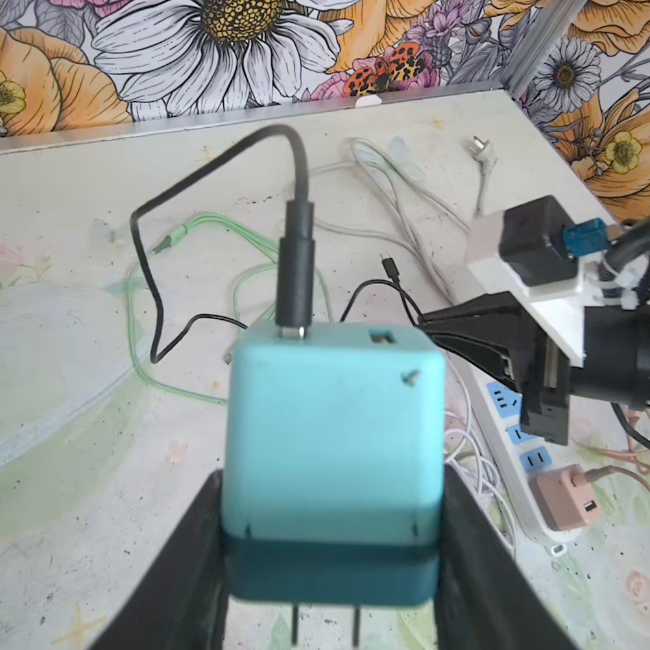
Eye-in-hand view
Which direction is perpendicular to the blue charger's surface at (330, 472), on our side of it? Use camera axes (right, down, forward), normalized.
(-0.03, 0.16, -0.99)
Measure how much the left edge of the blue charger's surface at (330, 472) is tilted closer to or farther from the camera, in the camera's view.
Farther by 1 degree
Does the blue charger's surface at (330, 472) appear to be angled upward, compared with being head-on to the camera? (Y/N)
N
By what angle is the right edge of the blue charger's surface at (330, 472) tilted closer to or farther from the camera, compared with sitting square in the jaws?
Closer by 1 degree
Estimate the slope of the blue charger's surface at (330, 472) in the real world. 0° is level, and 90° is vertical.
38 degrees
